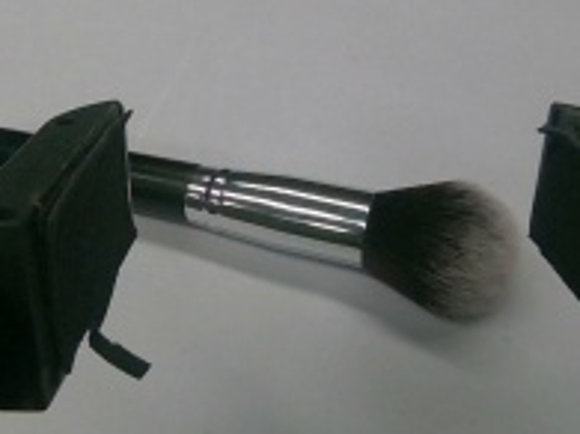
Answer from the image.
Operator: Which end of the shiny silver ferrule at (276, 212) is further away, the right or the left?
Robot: left
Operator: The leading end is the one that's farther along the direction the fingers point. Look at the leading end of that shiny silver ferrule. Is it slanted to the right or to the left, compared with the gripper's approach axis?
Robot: left
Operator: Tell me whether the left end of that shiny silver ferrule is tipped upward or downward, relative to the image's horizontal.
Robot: up
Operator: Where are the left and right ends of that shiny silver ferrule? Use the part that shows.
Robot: (186, 190) and (367, 234)
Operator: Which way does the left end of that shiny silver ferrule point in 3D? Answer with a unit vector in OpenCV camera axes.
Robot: [-0.93, -0.22, 0.28]
